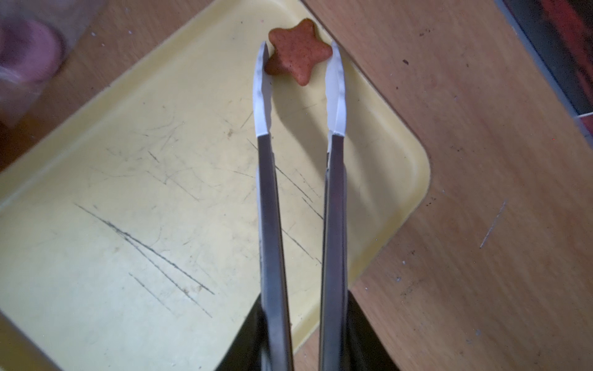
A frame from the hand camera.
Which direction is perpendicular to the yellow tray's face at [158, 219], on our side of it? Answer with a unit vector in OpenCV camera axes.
x=0.12, y=-0.05, z=-0.99

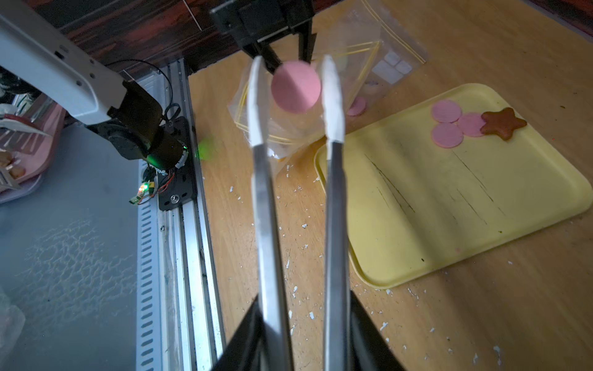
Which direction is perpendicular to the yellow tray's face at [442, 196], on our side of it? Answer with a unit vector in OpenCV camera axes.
x=-0.22, y=-0.41, z=-0.89

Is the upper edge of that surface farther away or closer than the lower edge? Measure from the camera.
farther away

